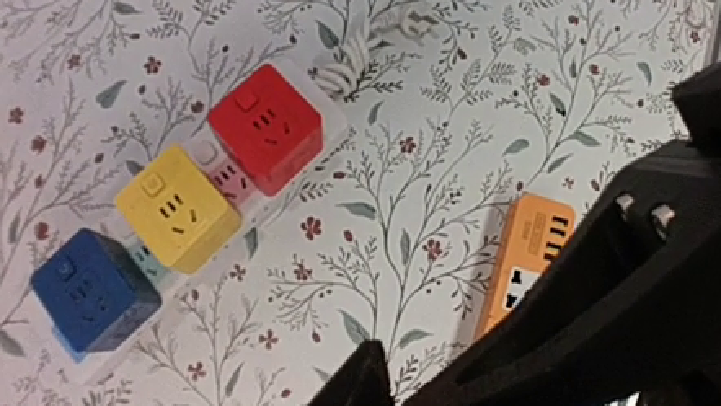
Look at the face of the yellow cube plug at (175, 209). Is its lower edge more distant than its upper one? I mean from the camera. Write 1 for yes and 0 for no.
0
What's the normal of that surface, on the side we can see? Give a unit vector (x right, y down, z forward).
x=0.08, y=-0.20, z=-0.98
